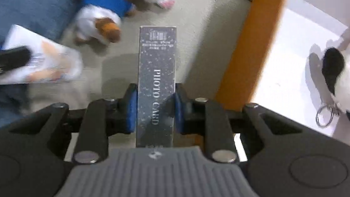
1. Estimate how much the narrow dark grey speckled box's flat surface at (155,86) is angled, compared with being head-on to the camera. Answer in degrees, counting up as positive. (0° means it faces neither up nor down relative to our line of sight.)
-3
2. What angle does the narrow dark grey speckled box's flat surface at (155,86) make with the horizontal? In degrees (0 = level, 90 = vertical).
9 deg
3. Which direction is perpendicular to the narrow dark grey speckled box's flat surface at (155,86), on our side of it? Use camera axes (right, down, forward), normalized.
(0.07, 0.11, -0.99)
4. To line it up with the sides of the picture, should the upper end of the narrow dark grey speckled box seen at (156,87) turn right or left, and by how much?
Turn it 2 deg left
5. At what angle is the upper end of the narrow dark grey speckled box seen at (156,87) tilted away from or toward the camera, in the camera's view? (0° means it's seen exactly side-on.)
4 deg toward the camera
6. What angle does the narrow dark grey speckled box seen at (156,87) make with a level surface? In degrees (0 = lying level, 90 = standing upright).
5 deg
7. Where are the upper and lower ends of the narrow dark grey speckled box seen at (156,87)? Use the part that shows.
(158,26) and (154,147)
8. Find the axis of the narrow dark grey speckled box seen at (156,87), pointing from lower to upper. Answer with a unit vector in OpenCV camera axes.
(0.03, -0.99, -0.11)
